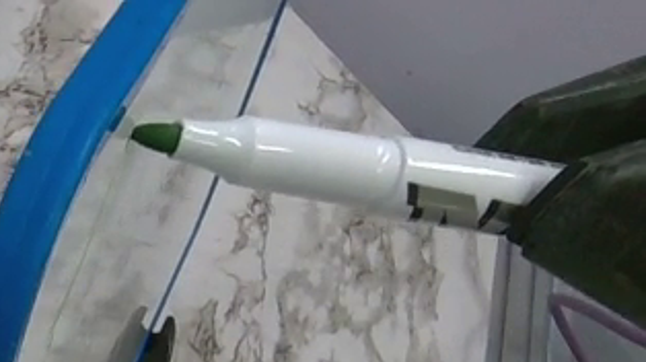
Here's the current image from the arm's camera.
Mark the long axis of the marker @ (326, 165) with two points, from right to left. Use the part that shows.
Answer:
(545, 206) and (133, 128)
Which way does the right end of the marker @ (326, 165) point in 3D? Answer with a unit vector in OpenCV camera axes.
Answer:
[0.84, 0.21, 0.50]
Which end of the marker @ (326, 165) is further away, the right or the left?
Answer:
Right.
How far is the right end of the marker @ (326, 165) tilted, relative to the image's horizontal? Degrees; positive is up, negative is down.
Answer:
-11
